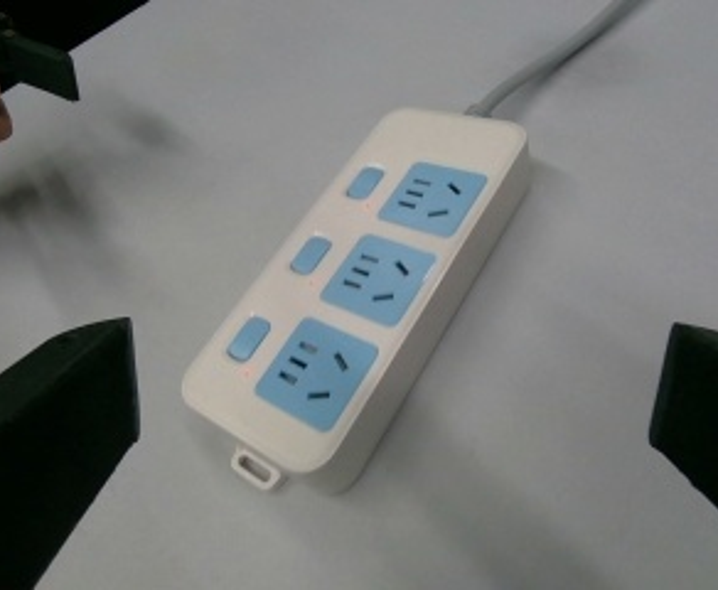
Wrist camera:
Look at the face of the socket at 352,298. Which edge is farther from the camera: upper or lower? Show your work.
Normal (right, down, forward): (-0.27, -0.56, -0.78)
Result: The upper edge.
